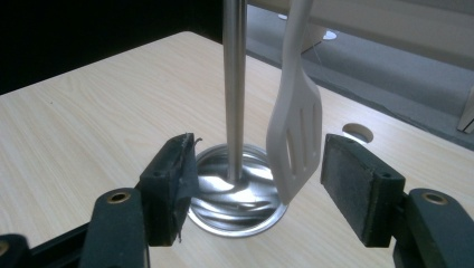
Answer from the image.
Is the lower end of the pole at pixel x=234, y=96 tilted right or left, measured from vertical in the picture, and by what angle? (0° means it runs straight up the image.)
0°.
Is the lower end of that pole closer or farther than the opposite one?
Farther.
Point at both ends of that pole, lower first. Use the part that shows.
x=235, y=183 and x=234, y=0
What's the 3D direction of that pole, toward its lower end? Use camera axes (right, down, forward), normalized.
(0.00, 0.69, 0.72)
